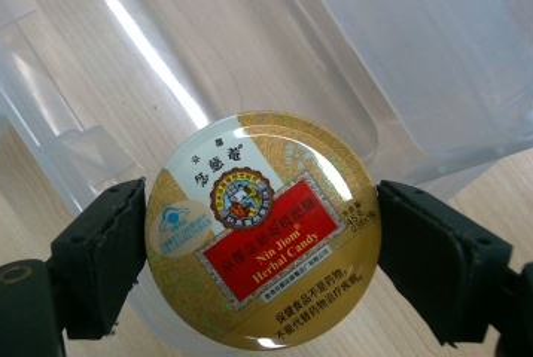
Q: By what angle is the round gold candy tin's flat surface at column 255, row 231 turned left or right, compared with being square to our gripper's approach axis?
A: 1° right
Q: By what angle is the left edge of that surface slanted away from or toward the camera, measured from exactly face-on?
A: 6° toward the camera
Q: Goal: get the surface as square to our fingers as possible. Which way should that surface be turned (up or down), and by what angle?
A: Turn it 18° down
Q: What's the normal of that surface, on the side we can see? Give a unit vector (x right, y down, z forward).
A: x=0.14, y=-0.01, z=-0.99
